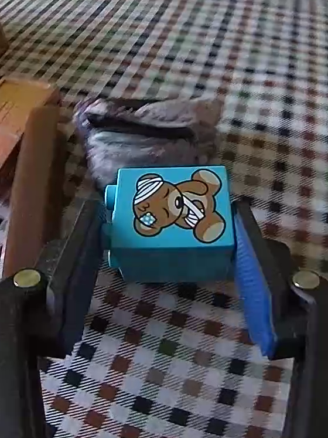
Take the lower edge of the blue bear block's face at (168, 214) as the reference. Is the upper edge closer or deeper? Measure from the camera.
Deeper.
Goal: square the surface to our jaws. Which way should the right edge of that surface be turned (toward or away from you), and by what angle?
Turn it away from me by 4°.
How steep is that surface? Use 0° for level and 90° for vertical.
1°.
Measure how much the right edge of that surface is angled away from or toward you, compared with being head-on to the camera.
Toward me by 4°.
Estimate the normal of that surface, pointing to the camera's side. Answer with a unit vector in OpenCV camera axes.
[-0.06, -0.48, -0.87]
